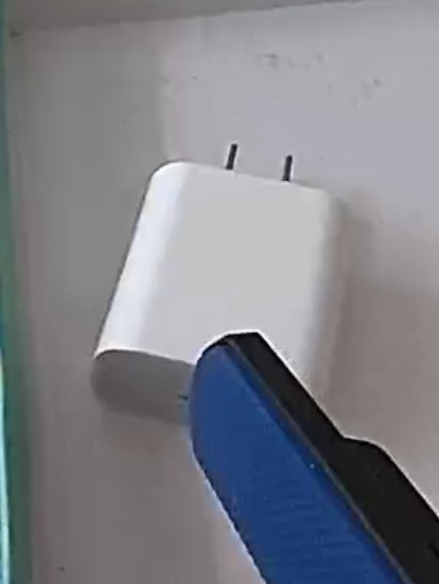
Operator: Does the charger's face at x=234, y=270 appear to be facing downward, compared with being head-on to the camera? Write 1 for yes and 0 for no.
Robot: 0
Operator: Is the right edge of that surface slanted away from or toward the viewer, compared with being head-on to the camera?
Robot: Away
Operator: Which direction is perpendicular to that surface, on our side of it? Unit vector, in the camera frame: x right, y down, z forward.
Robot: (0.13, -0.49, -0.86)
